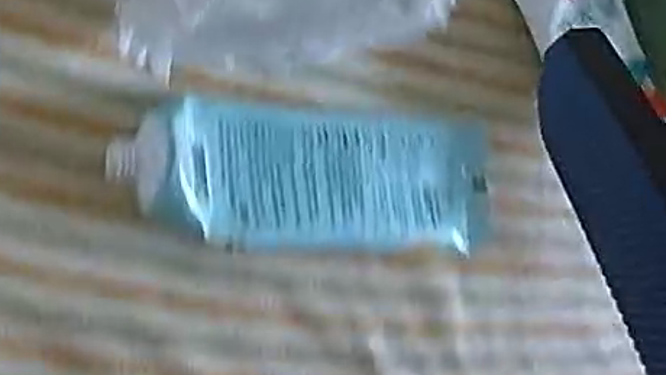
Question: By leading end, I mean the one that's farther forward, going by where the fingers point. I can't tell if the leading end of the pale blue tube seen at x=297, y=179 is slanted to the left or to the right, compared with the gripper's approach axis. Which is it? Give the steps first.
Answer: Ends: right x=489, y=190; left x=106, y=157
Axis, left to right (right, down, forward): [0.81, 0.06, 0.59]
Fingers: [-0.08, -0.64, 0.76]
Result: To the right

